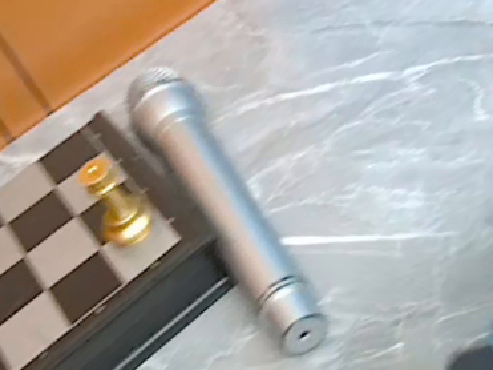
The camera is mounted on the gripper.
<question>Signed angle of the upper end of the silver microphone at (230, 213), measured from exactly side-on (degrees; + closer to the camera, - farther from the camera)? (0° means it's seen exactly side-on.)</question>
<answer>-48</answer>
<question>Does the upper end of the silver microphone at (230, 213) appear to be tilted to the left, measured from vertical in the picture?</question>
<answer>yes</answer>
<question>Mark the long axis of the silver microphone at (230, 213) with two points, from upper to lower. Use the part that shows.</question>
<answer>(143, 73) and (313, 348)</answer>
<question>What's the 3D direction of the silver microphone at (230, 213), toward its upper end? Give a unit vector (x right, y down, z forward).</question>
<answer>x=-0.39, y=-0.56, z=0.73</answer>
